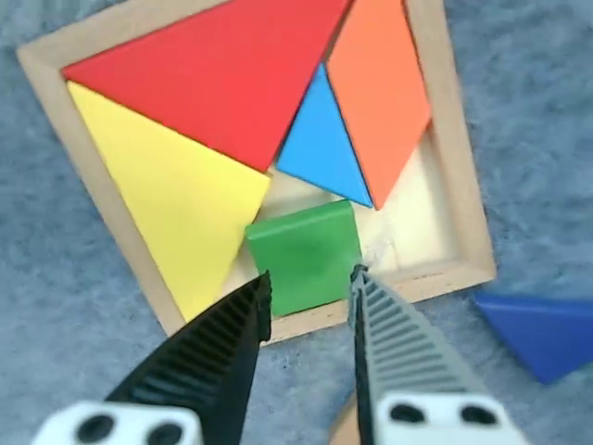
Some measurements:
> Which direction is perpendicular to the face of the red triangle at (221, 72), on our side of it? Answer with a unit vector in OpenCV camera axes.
(-0.05, 0.34, -0.94)
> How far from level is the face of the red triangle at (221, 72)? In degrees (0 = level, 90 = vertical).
1 deg.
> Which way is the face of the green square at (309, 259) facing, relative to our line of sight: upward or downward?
Down.
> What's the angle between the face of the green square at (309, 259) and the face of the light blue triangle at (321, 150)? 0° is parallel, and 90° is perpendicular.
5 deg.
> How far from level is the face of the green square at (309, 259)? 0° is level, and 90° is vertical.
5 deg.
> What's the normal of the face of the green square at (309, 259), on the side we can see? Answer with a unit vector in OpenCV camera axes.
(0.03, 0.40, -0.91)
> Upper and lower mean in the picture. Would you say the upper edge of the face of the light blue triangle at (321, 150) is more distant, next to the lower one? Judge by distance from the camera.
No.
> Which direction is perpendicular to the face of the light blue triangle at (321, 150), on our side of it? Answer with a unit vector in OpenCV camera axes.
(-0.04, 0.36, -0.93)
